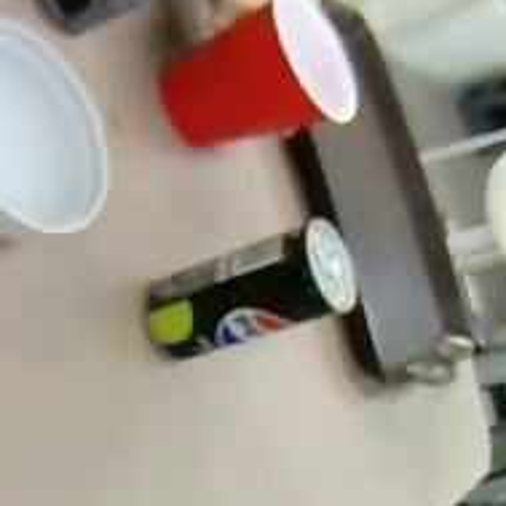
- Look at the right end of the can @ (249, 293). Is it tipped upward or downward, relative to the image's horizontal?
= up
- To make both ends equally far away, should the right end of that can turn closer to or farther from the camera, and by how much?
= turn it 28 degrees farther from the camera
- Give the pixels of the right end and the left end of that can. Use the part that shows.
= (351, 259) and (147, 329)
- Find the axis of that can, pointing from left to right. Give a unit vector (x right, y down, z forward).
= x=0.84, y=-0.32, z=-0.44
